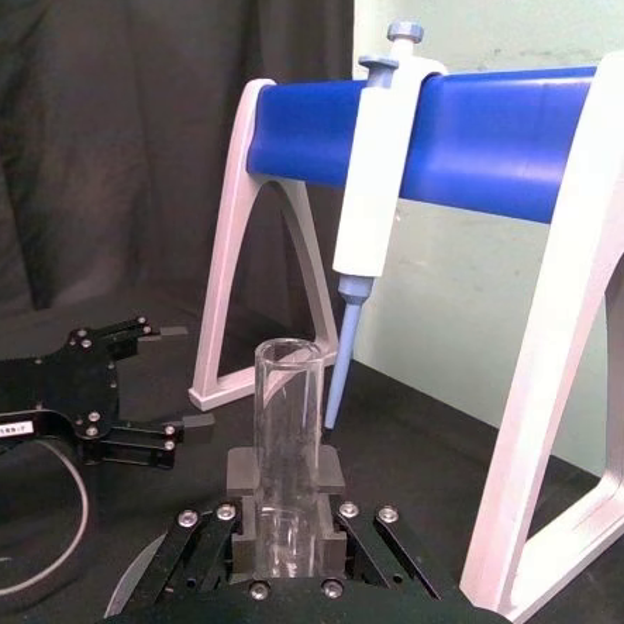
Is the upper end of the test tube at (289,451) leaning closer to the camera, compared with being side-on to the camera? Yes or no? yes
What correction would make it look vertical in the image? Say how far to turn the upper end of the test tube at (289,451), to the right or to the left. 0 degrees
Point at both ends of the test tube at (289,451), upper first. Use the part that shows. (289,338) and (289,577)
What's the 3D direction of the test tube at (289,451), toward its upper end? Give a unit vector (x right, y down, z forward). [0.01, -0.96, -0.27]
